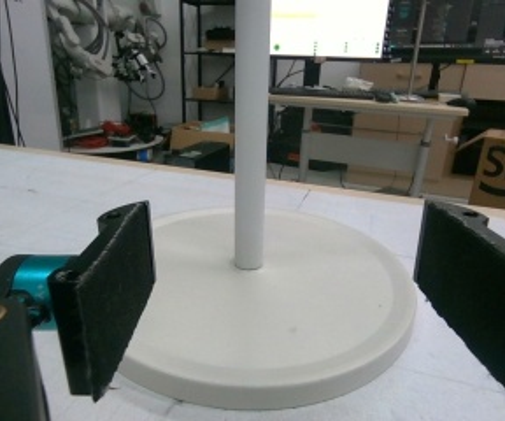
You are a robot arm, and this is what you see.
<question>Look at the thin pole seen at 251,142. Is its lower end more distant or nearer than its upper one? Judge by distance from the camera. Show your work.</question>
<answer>Ends: lower 249,269; upper 253,0
Axis, upper to lower (right, down, forward): (-0.01, 0.93, 0.36)
Result: More distant.</answer>
